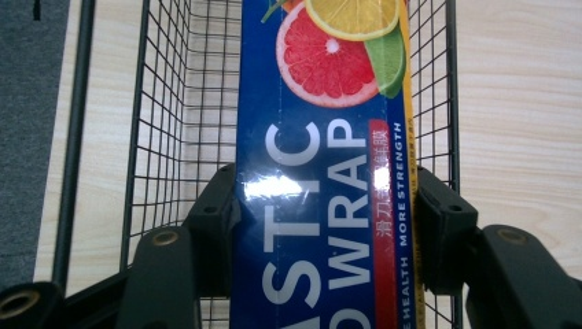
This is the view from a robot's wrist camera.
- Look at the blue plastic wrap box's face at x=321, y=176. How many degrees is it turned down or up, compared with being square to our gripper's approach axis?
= 26 degrees up
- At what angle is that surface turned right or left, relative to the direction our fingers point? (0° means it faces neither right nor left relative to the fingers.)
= 1 degree left
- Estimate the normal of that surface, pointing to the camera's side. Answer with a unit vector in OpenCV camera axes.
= (-0.01, -0.14, -0.99)
